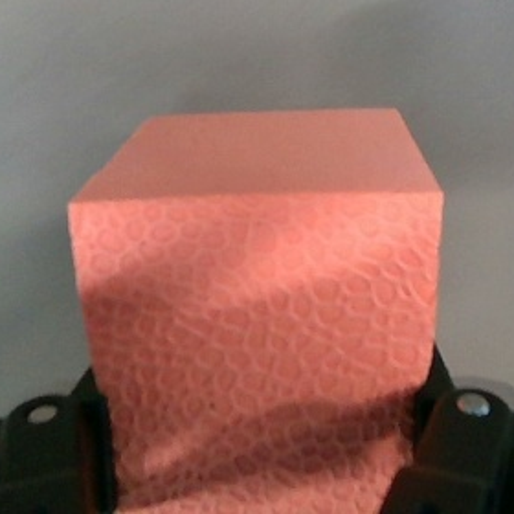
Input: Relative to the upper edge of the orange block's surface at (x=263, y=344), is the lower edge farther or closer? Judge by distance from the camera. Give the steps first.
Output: Normal (right, down, forward): (-0.04, 0.44, -0.90)
Result: Farther
